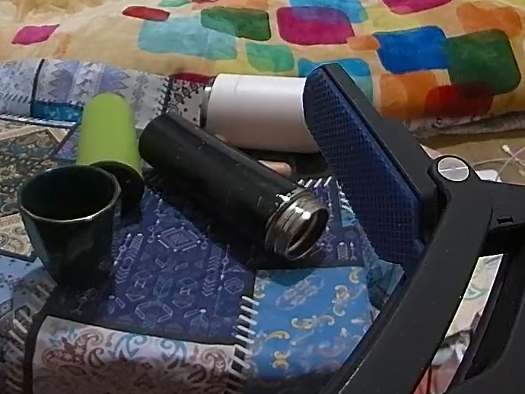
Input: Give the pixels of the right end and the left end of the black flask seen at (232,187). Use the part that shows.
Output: (318,245) and (148,124)
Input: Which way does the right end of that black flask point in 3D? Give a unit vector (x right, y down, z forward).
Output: x=0.70, y=0.51, z=-0.50
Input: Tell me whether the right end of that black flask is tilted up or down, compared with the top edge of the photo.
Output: down
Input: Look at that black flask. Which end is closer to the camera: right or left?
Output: right
